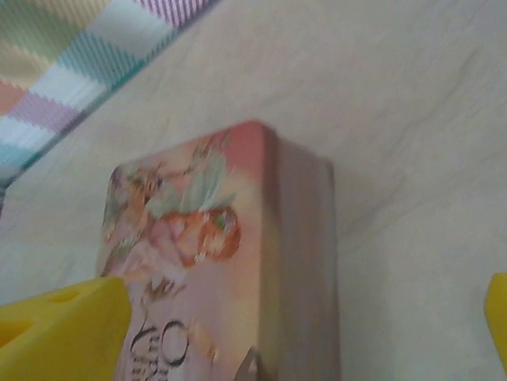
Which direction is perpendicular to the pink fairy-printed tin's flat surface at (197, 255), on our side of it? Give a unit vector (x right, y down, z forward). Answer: x=-0.68, y=-0.21, z=-0.71
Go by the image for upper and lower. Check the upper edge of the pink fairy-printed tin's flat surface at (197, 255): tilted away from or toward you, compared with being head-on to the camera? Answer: Away.
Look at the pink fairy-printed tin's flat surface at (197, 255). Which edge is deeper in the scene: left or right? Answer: Left.
